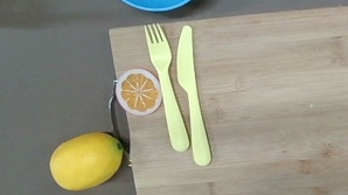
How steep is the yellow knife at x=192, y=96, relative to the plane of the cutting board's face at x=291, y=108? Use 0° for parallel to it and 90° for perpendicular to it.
0 degrees

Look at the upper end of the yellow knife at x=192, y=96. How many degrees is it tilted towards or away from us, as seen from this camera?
towards by 8 degrees

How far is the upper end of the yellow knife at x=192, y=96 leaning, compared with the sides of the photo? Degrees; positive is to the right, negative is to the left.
-10

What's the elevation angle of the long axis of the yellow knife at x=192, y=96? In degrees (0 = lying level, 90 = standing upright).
0 degrees

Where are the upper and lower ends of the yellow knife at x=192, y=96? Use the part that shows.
x=179, y=25 and x=204, y=165

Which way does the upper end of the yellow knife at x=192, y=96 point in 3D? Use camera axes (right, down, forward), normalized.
[-0.18, -0.97, -0.13]

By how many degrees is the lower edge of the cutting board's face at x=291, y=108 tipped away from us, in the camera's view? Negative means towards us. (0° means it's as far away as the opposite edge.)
12

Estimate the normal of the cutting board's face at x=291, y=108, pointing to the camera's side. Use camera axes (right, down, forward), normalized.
[-0.30, 0.18, -0.94]

